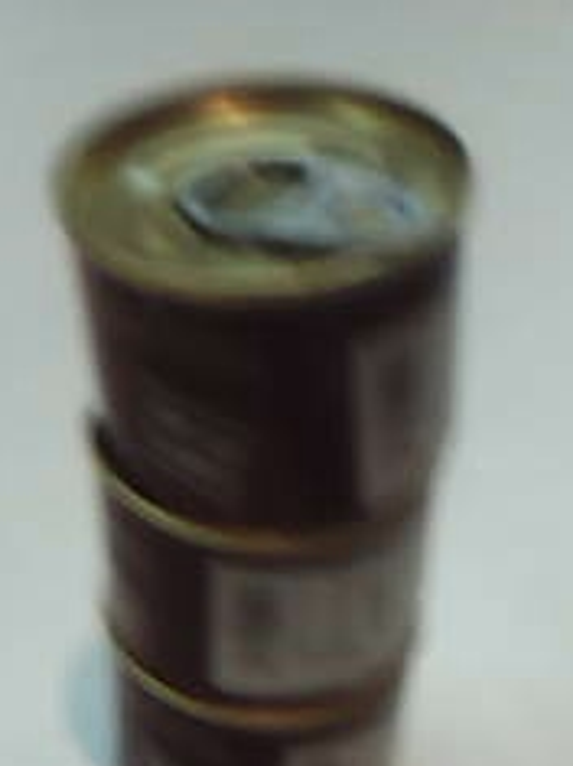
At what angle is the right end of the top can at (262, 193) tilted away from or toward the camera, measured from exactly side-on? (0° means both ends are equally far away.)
Away by 6 deg

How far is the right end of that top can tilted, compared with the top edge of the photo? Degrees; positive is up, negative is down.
5

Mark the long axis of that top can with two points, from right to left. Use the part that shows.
(467, 173) and (58, 211)

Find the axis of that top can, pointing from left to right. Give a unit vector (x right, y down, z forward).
(0.99, -0.10, 0.11)

